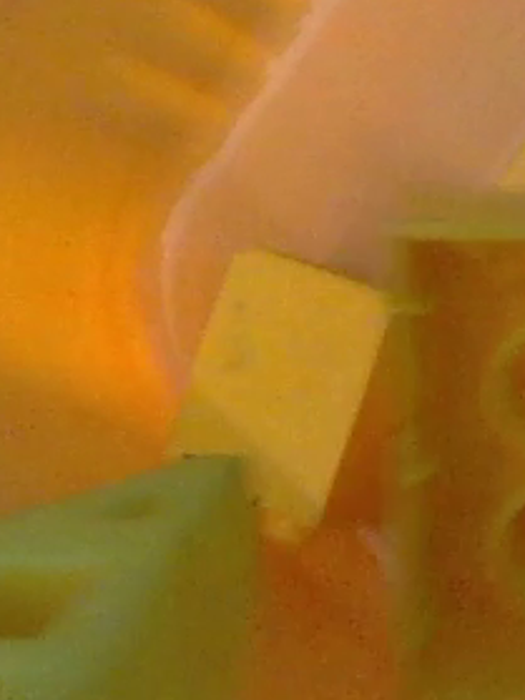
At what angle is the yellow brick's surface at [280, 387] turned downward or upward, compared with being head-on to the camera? 3° upward
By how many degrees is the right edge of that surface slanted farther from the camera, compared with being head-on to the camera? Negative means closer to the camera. -29
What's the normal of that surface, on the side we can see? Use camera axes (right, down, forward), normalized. [-0.50, -0.08, -0.86]
